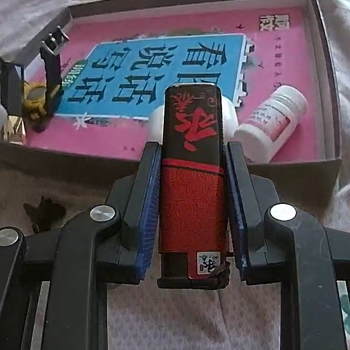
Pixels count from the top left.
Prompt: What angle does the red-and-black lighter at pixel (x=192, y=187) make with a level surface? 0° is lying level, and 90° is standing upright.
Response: 18 deg

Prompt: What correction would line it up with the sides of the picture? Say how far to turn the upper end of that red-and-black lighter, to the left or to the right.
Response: 0 deg

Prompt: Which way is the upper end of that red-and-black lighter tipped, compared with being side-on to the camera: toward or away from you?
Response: away from me

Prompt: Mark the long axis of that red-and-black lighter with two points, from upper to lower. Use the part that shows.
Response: (x=192, y=83) and (x=192, y=290)

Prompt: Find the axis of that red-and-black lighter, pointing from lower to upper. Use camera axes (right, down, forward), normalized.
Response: [0.02, -0.97, 0.22]

